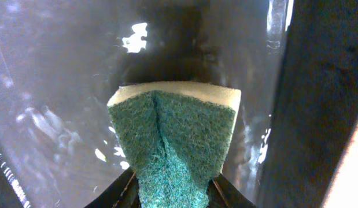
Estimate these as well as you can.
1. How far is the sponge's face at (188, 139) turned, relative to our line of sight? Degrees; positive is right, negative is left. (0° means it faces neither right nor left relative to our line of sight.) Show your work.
Normal (right, down, forward): [-0.32, 0.34, -0.88]
Result: -19
